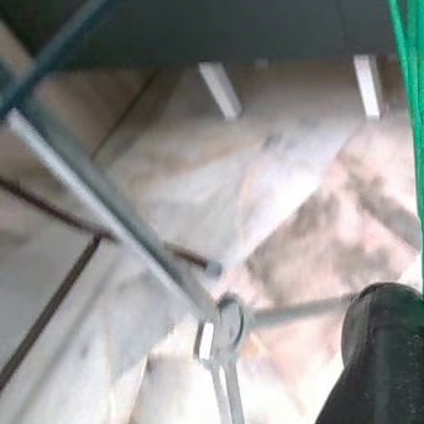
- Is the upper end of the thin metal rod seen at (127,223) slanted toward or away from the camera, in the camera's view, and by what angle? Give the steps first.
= Ends: upper (20,106); lower (215,320)
Axis, lower to upper (right, down, forward): [-0.45, -0.69, -0.56]
Result: 32 degrees toward
